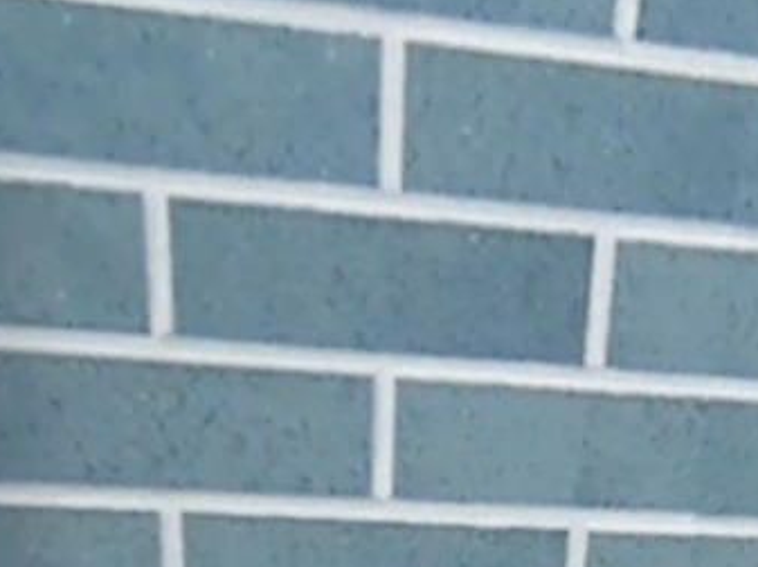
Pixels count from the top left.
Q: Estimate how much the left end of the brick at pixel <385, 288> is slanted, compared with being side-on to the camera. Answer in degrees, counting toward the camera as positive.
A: 5
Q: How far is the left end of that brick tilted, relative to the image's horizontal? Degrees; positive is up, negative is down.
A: 6
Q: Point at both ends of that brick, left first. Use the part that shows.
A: <173, 266> and <587, 309>
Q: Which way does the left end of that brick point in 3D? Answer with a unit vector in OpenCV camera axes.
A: (-0.99, -0.06, -0.09)
